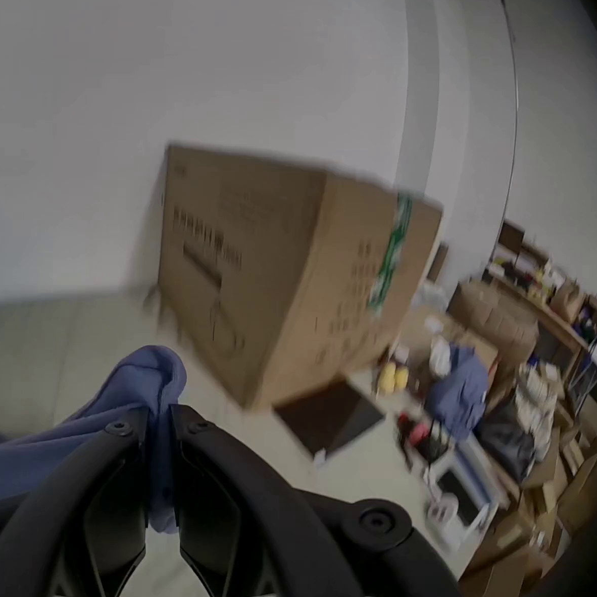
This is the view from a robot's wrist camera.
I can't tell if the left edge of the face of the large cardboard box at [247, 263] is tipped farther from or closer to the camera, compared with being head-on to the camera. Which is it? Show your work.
Normal (right, down, forward): [-0.69, 0.10, -0.72]
Result: Farther from the camera.
